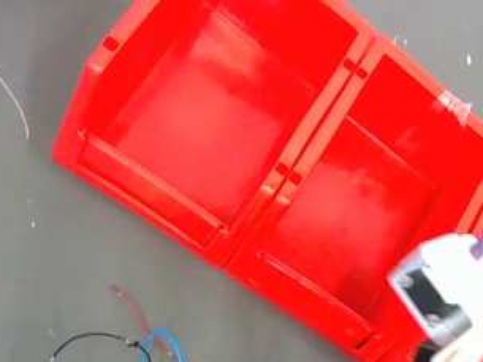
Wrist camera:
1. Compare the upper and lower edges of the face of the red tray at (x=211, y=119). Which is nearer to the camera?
lower
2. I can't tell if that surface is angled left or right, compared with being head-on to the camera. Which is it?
right
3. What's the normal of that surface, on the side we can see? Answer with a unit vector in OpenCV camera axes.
(0.25, -0.35, -0.90)
